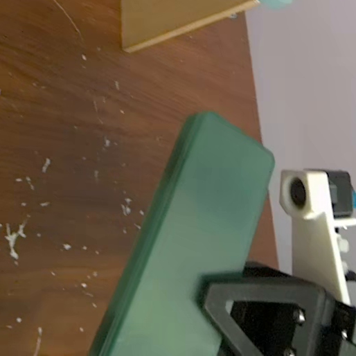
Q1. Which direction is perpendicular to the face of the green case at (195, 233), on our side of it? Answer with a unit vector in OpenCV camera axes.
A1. x=0.56, y=0.01, z=-0.83

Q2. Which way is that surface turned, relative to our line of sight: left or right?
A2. Right

